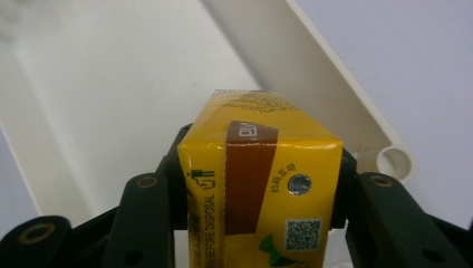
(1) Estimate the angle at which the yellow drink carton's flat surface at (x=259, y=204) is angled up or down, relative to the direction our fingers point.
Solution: 3 deg up
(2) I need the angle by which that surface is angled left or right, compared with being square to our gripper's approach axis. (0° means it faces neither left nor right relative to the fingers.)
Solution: 0 deg
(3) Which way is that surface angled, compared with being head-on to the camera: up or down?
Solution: Down
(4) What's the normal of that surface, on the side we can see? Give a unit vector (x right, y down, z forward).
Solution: (0.00, 0.25, -0.97)
